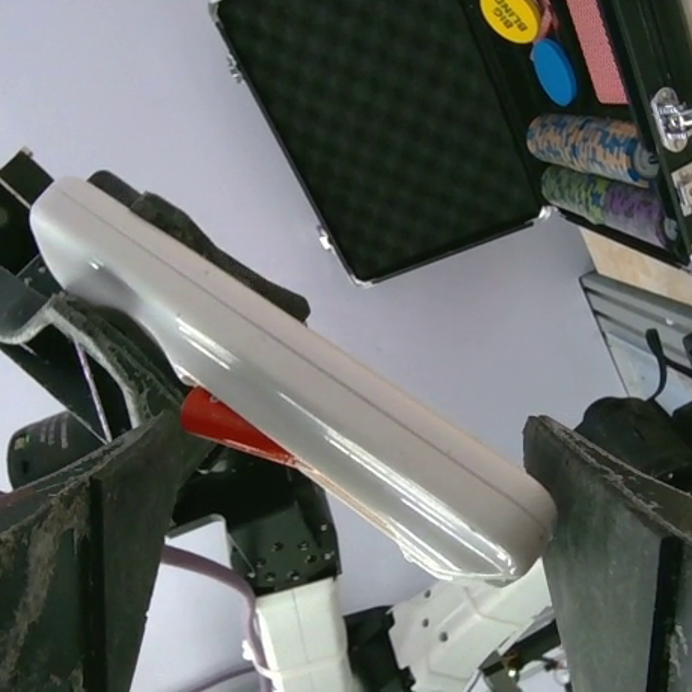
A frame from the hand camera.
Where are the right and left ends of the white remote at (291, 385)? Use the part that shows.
(534, 564) and (39, 197)
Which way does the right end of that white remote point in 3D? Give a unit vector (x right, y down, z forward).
[0.78, 0.54, -0.33]
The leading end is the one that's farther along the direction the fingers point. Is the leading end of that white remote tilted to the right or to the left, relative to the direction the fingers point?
Left
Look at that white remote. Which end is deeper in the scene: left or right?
Left
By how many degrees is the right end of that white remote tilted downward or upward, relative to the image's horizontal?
37 degrees down
